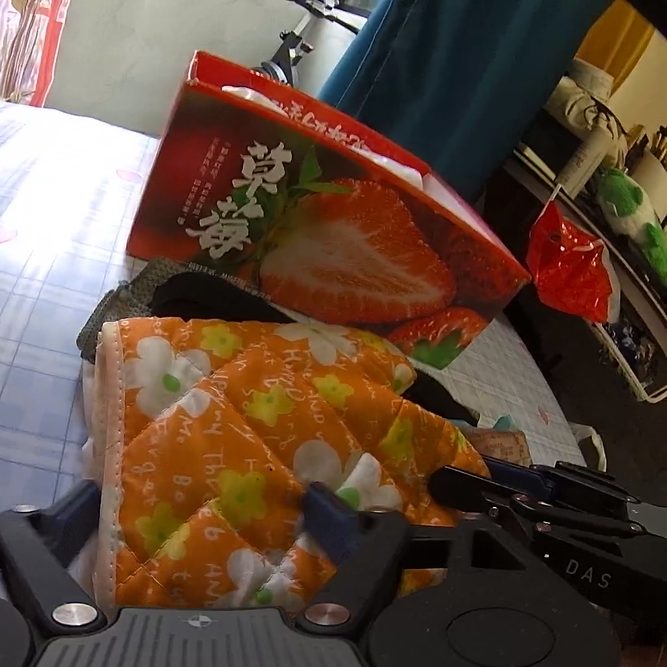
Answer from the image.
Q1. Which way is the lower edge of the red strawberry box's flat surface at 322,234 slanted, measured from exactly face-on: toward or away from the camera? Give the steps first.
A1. Normal (right, down, forward): x=0.19, y=0.68, z=-0.71
Result: Away from the camera.

